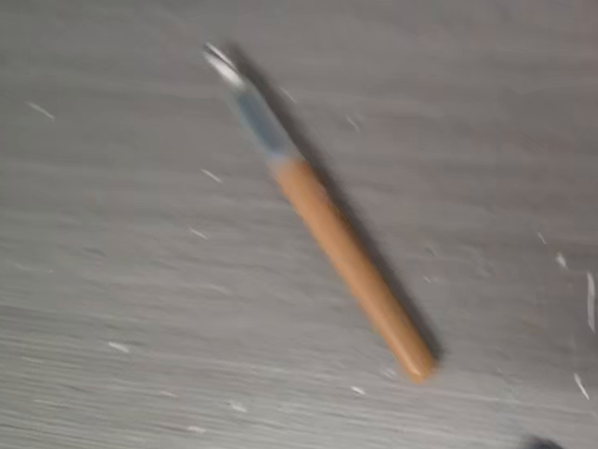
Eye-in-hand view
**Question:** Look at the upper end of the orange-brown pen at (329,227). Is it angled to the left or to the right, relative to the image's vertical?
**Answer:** left

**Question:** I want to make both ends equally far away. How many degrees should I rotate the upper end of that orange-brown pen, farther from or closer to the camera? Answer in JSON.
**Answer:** {"turn": "closer", "degrees": 20}

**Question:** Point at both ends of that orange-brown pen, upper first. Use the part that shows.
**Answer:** (210,43) and (427,378)

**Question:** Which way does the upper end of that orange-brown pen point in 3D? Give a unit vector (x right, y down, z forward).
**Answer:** x=-0.51, y=-0.79, z=0.33

